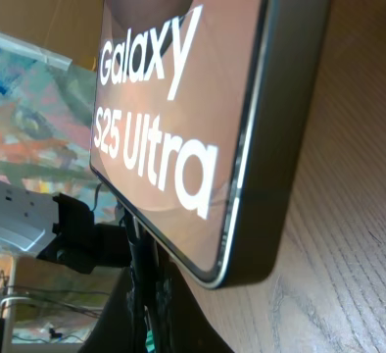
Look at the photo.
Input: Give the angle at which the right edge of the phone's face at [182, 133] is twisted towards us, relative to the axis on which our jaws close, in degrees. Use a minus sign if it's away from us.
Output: 68
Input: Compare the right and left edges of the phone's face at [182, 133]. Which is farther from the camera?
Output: the left edge
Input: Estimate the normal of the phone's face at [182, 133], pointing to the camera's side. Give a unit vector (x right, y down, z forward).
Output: (-0.85, -0.05, -0.52)
